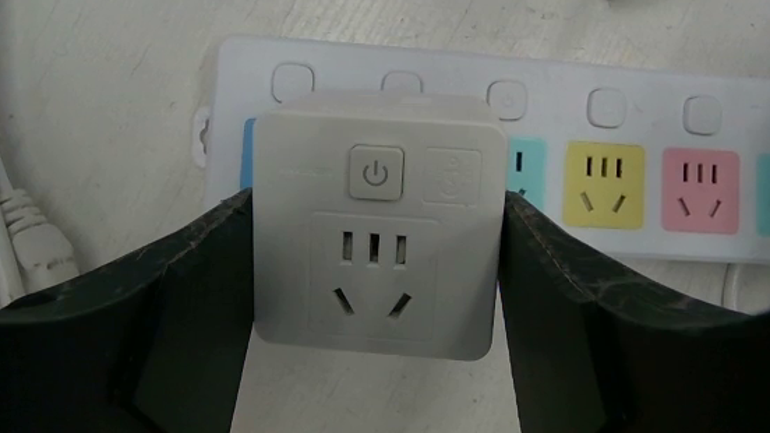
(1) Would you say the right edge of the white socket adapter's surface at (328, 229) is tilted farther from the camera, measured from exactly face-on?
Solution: No.
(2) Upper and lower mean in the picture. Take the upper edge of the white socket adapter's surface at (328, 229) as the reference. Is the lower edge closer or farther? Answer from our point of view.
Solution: Farther.
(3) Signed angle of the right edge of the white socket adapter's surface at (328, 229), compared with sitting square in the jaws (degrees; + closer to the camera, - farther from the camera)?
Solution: 3
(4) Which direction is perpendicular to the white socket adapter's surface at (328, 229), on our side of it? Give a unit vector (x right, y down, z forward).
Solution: (-0.10, 0.20, -0.98)
